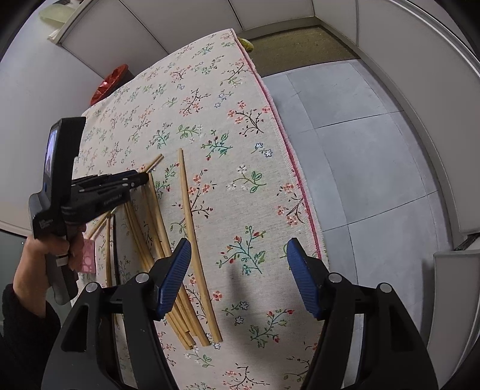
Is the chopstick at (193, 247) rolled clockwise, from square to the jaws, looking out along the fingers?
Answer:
no
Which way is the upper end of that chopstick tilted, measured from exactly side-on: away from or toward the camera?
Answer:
away
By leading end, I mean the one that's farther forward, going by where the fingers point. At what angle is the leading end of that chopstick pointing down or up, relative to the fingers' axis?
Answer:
54 degrees up
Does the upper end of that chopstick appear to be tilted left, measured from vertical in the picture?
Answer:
yes
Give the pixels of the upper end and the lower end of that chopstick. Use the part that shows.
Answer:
(180, 148) and (218, 342)
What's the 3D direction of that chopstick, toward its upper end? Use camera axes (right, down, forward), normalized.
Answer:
x=-0.24, y=-0.90, z=0.36
